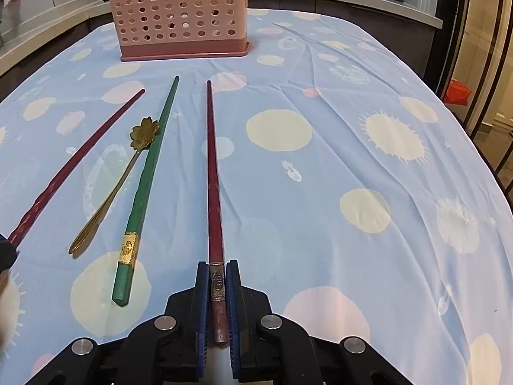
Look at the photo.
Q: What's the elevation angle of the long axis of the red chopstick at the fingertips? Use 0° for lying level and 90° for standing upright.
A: 1 deg
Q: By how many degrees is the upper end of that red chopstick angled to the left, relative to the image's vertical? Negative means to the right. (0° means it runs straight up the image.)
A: 2
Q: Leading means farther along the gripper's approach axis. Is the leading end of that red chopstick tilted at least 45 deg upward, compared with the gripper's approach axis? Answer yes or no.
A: No
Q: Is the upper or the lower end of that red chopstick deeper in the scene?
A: The upper end
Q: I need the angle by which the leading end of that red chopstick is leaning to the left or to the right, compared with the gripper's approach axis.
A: To the left by 3 deg
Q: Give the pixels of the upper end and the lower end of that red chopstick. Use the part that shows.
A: (209, 80) and (220, 346)
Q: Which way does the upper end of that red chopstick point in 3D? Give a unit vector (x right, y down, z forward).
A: [-0.14, -0.74, 0.66]
